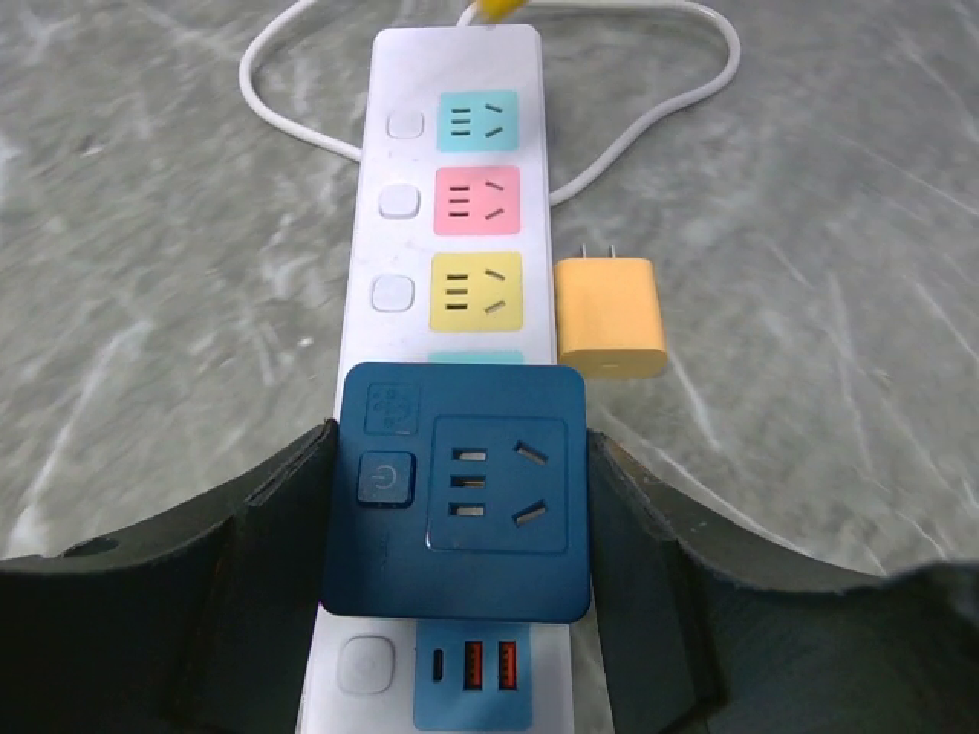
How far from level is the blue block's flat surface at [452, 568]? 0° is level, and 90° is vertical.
5°
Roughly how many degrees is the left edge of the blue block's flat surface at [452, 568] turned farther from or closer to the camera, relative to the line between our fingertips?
Farther by 2°
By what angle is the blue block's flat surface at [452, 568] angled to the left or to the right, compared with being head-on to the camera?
Left by 5°
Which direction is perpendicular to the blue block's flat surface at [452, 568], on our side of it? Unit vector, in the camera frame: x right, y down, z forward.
[-0.03, -0.37, -0.93]
